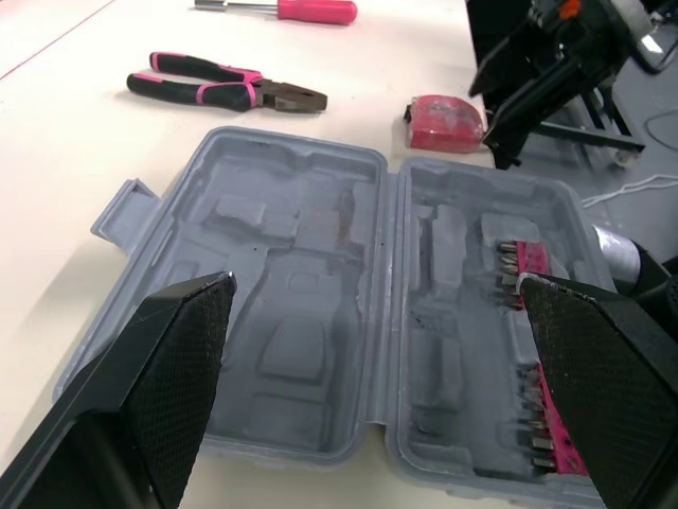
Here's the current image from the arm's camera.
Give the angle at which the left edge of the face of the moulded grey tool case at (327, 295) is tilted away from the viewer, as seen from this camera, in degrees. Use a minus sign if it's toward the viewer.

-6

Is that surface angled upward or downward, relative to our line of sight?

up

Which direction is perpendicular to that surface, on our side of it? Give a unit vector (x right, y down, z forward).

[0.11, -0.64, -0.76]

